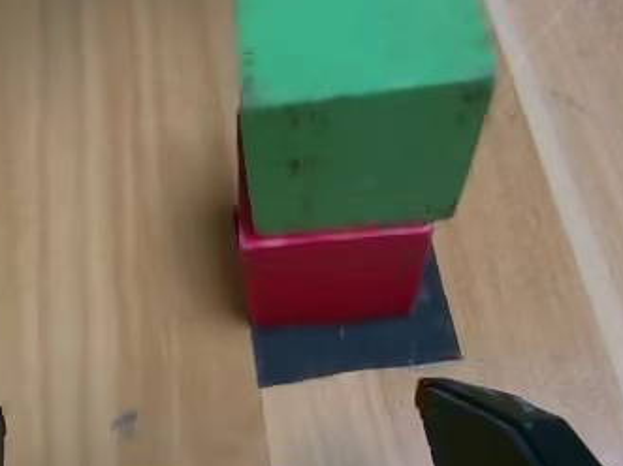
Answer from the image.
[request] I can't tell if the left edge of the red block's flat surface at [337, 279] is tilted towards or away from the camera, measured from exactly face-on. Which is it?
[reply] Towards
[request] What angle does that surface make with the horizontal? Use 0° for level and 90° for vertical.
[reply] 89 degrees
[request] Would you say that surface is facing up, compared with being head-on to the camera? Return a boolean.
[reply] False
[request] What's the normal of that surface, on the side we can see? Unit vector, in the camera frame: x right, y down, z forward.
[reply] (0.09, 0.84, -0.54)
